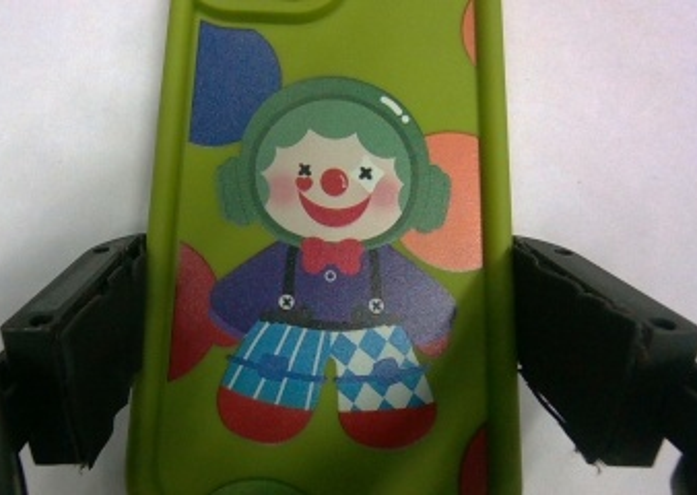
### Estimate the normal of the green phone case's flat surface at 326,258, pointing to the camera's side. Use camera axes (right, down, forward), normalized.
x=0.15, y=-0.17, z=-0.97

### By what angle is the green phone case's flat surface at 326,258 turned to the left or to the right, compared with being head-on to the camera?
6 deg to the right.

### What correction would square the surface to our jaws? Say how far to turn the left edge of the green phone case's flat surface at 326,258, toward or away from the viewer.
0 deg.

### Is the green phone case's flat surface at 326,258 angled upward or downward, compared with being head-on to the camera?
Upward.

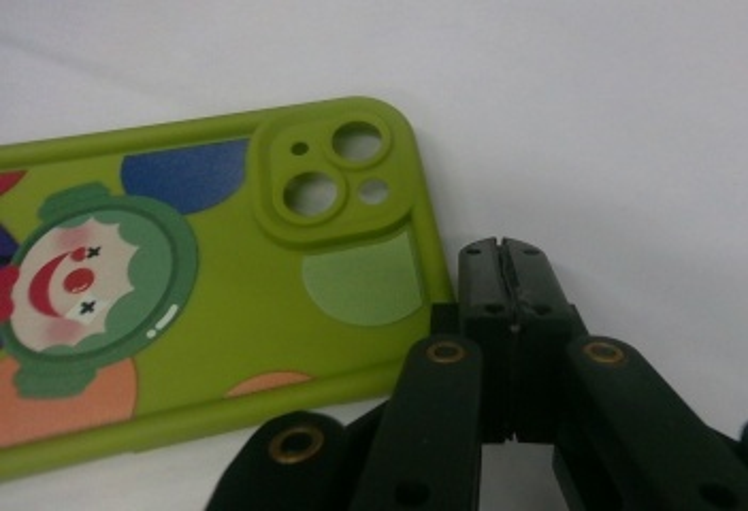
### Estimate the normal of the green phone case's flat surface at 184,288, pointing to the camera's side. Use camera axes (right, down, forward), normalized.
x=-0.09, y=-0.39, z=-0.92

